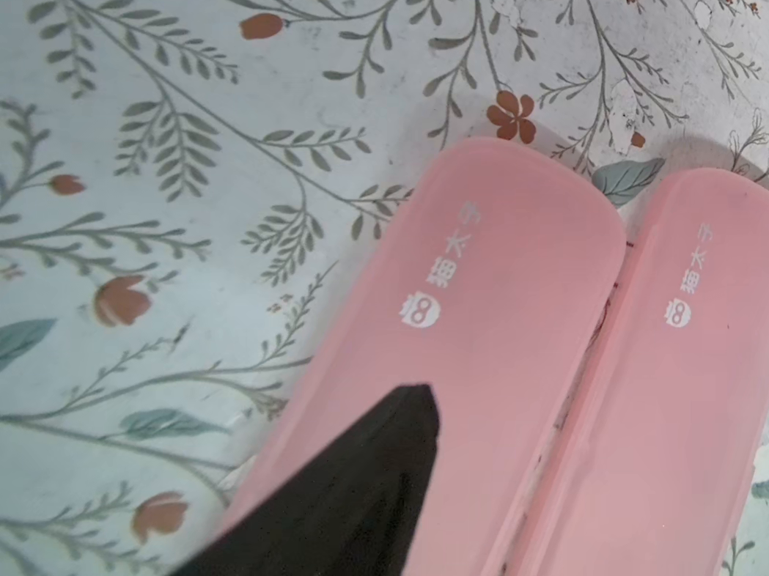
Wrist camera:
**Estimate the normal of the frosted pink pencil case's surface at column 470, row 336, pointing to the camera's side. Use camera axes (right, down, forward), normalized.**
x=-0.03, y=0.20, z=-0.98

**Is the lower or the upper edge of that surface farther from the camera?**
the lower edge

